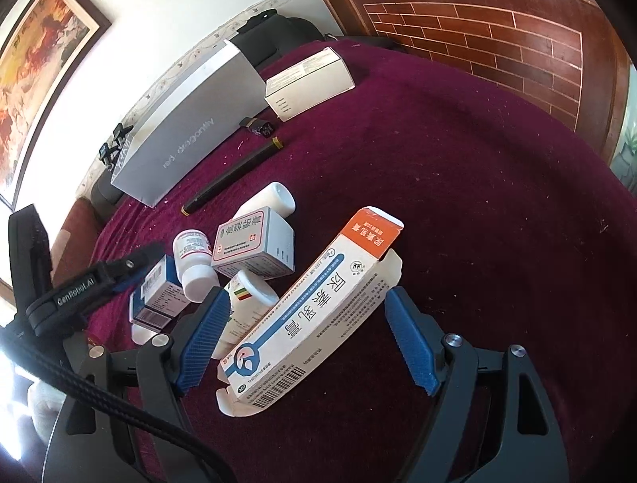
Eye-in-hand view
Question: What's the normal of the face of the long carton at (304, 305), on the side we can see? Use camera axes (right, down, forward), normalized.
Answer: [-0.42, -0.49, -0.76]

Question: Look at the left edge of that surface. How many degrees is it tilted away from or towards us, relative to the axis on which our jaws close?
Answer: Away from us by 27°

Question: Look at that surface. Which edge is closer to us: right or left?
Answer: The right edge

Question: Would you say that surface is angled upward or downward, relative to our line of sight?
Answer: Upward

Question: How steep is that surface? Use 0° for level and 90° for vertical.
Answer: 3°

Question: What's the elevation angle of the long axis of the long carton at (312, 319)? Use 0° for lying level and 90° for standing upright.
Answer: 2°

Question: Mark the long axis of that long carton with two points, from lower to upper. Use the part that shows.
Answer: (219, 410) and (396, 217)

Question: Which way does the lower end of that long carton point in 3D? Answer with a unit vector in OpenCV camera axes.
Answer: [-0.65, 0.75, -0.12]

